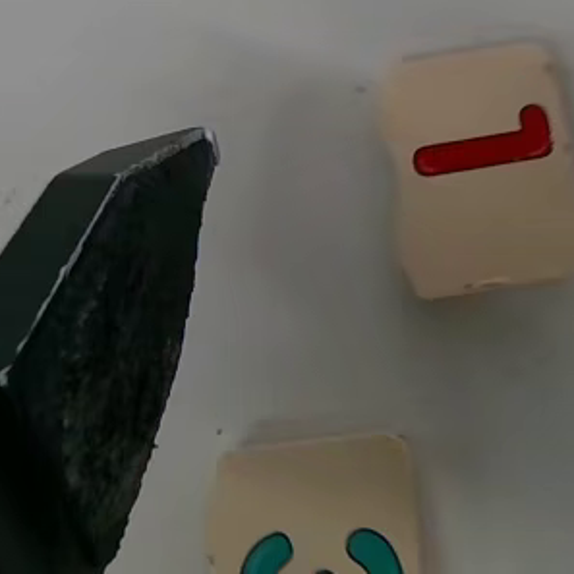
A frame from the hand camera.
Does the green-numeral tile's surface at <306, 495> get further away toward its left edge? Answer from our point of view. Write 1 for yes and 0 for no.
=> 1
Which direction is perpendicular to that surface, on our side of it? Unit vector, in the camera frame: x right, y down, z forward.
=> (-0.21, -0.13, -0.97)
